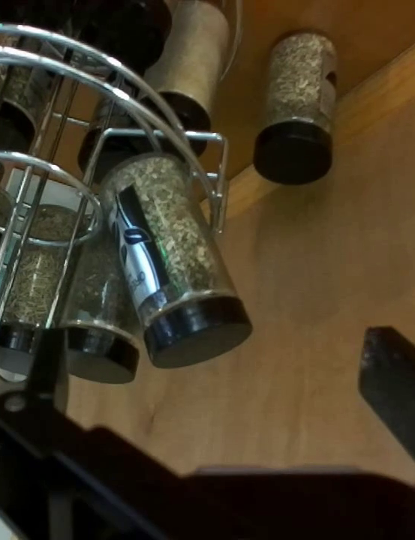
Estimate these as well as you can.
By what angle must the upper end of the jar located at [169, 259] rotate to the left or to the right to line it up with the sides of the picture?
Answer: turn it 19 degrees right
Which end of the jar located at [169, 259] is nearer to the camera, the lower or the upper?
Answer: lower
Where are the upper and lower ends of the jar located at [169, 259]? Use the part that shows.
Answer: [134, 157] and [203, 360]
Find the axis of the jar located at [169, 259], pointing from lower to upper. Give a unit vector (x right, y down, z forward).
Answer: [-0.31, -0.85, 0.42]
